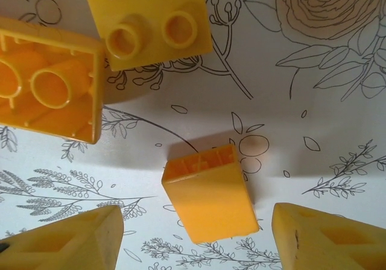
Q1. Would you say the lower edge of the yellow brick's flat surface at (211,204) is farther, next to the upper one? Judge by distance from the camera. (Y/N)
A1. Y

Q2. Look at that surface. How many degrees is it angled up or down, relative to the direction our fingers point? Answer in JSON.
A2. {"direction": "down", "degrees": 3}

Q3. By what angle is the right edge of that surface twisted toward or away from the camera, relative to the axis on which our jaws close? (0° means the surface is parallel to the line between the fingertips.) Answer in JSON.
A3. {"direction": "toward", "degrees": 2}

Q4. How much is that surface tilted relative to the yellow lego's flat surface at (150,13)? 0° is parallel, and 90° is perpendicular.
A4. 4°

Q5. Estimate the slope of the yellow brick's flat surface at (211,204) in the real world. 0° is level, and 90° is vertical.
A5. 3°

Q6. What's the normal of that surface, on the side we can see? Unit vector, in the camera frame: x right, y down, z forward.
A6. (-0.04, 0.50, -0.86)

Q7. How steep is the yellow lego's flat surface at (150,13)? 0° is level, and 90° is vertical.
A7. 1°

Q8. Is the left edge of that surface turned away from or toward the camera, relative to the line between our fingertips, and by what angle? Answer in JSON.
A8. {"direction": "away", "degrees": 3}

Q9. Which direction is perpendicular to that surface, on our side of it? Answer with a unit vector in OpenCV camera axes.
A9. (-0.06, 0.45, -0.89)

